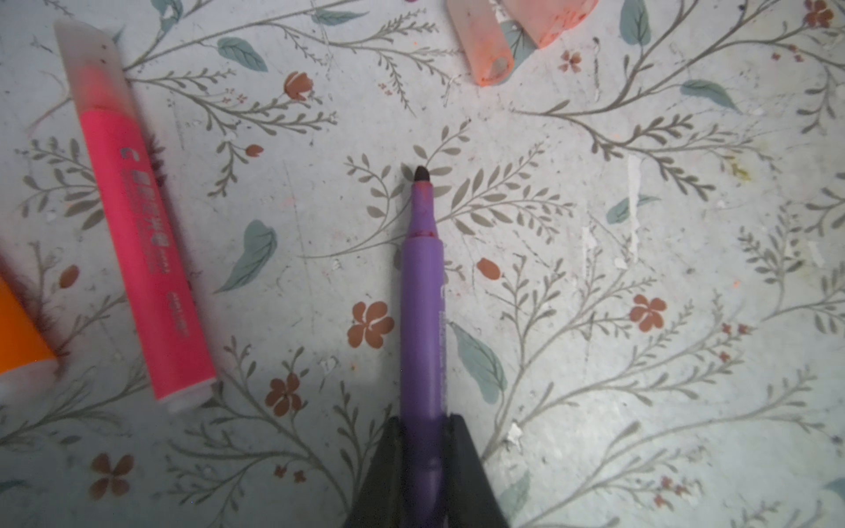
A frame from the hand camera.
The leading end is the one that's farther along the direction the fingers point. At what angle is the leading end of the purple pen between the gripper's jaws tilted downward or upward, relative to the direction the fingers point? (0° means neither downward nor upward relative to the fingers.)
Up by 49°.
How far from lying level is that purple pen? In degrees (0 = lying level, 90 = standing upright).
5°.
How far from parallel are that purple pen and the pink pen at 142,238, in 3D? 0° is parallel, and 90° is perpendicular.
24°.
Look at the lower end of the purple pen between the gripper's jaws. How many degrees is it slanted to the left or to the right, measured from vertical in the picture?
0°.
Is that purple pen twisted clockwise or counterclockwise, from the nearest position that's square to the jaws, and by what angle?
0°.
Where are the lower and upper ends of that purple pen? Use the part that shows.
423,527 and 422,166
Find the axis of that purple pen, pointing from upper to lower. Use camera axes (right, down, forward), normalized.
(0.00, 0.97, -0.25)
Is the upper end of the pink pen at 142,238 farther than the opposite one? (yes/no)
Yes.
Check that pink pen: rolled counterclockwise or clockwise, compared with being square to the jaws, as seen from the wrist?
CCW.
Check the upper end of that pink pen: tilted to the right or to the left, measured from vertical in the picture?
Left.
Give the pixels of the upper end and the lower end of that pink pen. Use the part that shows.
81,22 and 190,408
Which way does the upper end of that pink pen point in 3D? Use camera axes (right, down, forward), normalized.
(-0.41, -0.90, 0.15)
